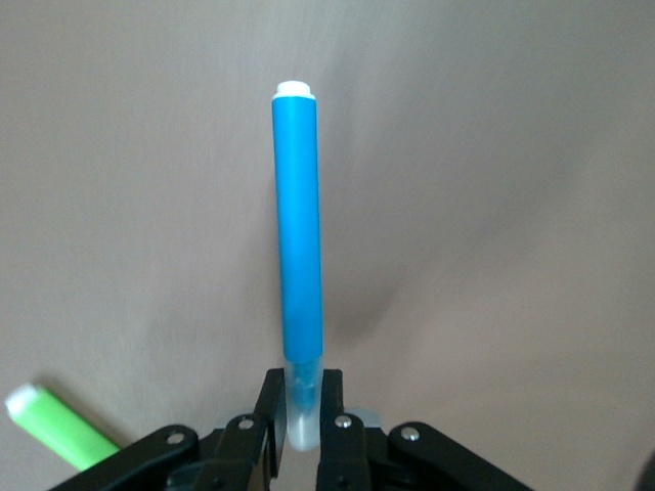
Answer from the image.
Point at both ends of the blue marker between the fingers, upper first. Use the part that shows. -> (295,81) and (305,450)
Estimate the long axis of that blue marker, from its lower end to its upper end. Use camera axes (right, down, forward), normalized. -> x=-0.01, y=-0.97, z=-0.25
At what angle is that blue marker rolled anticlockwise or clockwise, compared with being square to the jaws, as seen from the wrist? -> 0 deg.
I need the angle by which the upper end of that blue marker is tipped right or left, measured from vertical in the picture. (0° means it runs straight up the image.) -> 1 deg left.
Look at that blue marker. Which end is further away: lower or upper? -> Lower.
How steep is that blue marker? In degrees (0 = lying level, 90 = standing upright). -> 10 deg.
